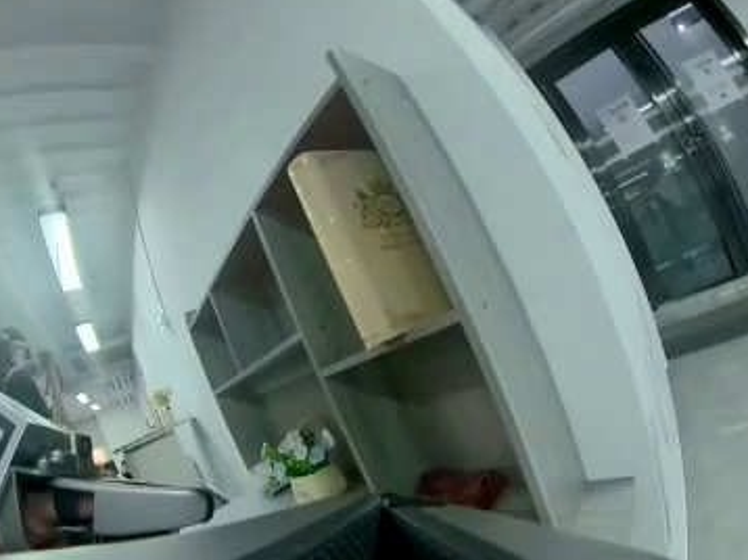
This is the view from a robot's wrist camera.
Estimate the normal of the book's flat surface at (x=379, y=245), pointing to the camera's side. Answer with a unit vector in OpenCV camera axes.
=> (0.37, -0.39, -0.85)
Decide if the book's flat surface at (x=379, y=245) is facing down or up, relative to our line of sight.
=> up
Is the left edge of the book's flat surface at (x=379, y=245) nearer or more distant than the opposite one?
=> nearer
